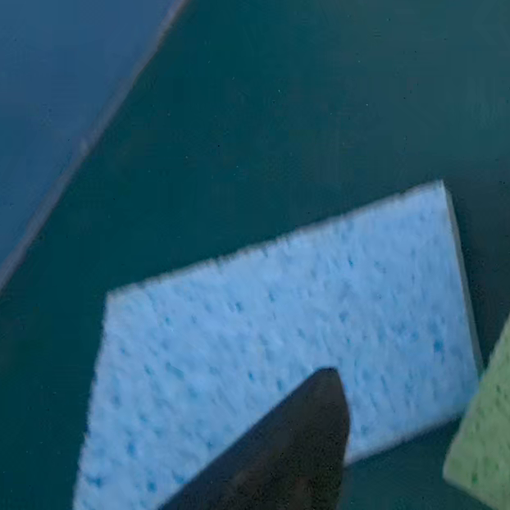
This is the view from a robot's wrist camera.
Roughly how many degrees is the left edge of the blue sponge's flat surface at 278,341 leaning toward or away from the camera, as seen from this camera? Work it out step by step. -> Normal (right, down, forward): [-0.48, -0.38, -0.79]
Result: away by 29 degrees
